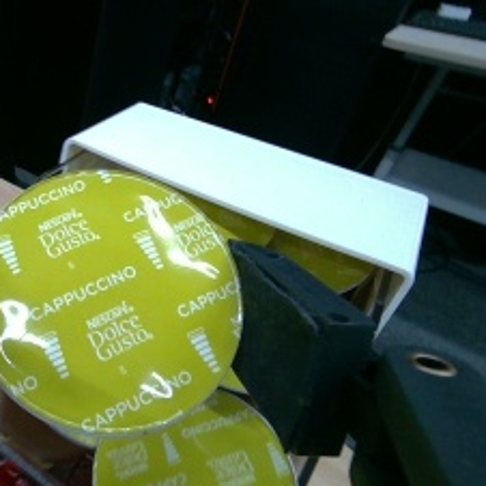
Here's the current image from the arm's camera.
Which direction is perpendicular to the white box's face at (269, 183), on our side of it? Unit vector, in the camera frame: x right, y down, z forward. x=0.29, y=-0.79, z=-0.54
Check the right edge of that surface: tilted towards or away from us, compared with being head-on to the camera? Away from us
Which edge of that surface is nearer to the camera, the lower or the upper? The lower edge
